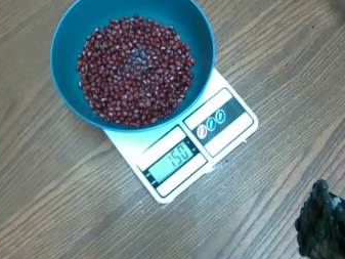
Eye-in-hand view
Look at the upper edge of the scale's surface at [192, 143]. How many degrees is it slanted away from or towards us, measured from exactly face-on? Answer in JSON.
{"direction": "away", "degrees": 3}
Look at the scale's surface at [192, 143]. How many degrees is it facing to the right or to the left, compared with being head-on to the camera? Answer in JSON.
{"direction": "right", "degrees": 7}
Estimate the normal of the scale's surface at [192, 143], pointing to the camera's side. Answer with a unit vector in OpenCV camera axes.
x=0.06, y=-0.09, z=-0.99
